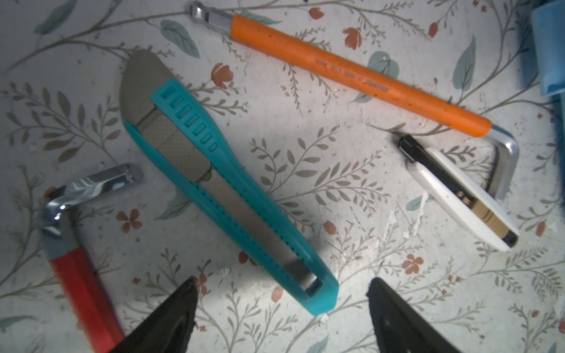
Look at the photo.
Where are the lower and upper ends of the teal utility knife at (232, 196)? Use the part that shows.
(333, 307) and (114, 65)
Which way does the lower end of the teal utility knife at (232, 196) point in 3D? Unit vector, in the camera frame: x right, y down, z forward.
x=0.64, y=0.74, z=0.21
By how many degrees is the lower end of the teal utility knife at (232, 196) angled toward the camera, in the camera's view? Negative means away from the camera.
-10
